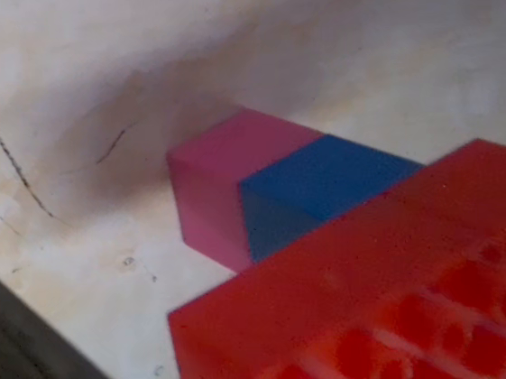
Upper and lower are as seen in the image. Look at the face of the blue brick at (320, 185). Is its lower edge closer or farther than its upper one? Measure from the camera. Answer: Closer.
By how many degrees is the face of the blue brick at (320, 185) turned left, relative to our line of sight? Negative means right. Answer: -4
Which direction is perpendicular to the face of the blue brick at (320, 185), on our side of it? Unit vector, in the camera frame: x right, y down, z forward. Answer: x=0.02, y=-0.80, z=-0.59
